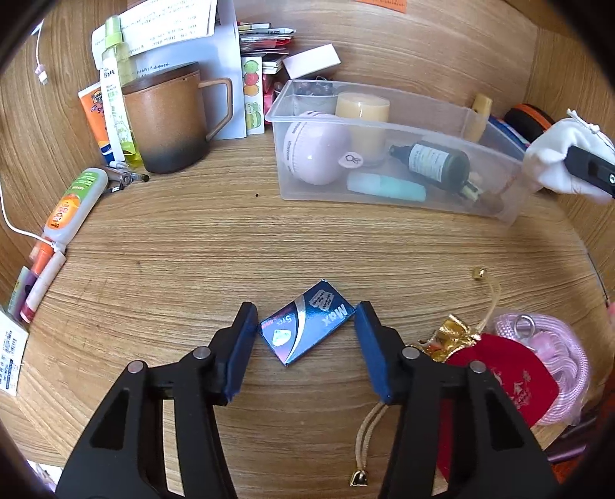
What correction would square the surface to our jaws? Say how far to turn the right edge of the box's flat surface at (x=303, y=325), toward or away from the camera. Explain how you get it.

Normal (right, down, forward): (-0.01, -0.55, -0.84)
Line between the fingertips: (1.00, 0.01, 0.01)
Result: Turn it away from the camera by 2 degrees

